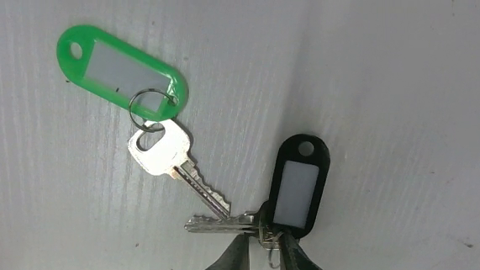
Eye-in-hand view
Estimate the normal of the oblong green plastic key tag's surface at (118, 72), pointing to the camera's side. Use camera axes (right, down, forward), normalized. (-0.07, 0.17, -0.98)
